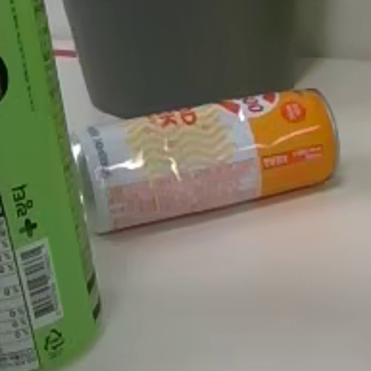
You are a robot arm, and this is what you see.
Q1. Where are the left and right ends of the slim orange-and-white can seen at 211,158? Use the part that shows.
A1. 80,182 and 337,134

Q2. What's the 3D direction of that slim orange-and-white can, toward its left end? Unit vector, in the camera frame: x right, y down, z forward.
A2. (-0.96, 0.20, -0.21)

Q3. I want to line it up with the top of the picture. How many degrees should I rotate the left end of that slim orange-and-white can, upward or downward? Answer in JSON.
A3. {"turn": "up", "degrees": 11}

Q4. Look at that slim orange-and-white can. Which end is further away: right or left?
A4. The right end.

